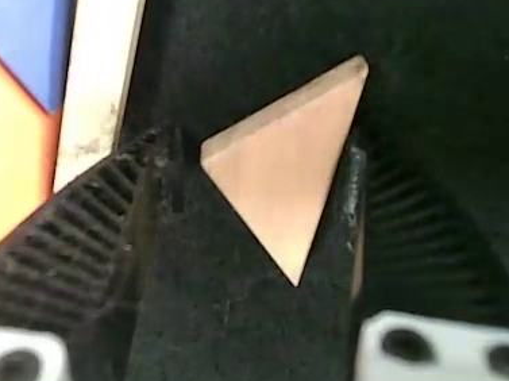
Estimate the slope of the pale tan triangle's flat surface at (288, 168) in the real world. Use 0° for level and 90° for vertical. 1 deg
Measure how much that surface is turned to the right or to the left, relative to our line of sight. 4 deg right
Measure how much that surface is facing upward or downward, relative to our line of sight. 36 deg down
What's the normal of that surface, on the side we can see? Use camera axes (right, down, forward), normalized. (0.01, 0.61, -0.79)
